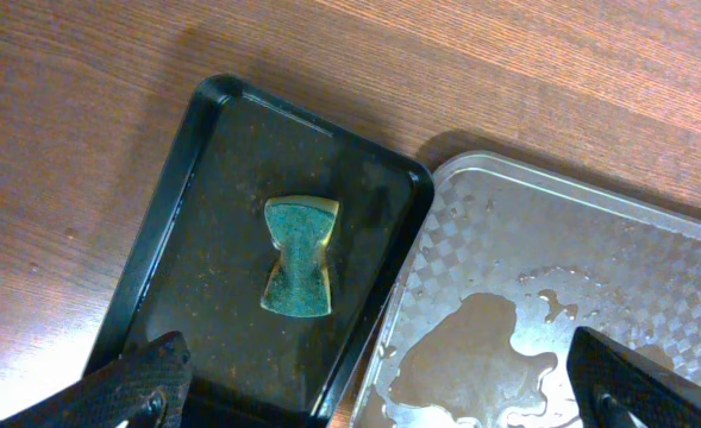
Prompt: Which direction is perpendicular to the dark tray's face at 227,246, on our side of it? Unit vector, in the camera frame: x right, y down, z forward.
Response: [0.00, 0.13, -0.99]

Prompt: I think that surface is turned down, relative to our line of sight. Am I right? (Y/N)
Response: Y

